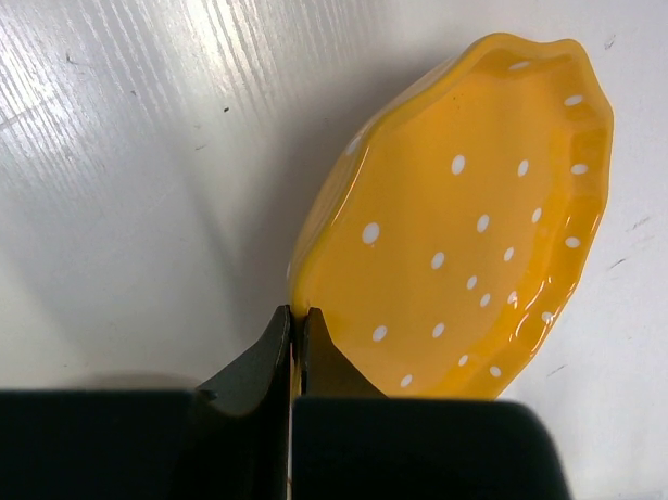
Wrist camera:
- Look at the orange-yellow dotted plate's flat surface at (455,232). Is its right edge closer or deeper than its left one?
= Deeper
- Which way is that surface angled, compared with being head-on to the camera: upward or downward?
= Down
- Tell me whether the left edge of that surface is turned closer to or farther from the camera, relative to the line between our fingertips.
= Closer
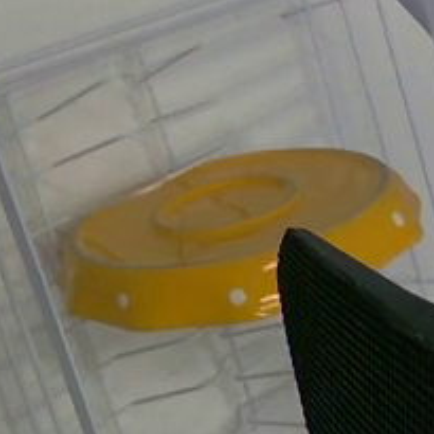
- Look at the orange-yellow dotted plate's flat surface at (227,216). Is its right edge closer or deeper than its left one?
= Closer
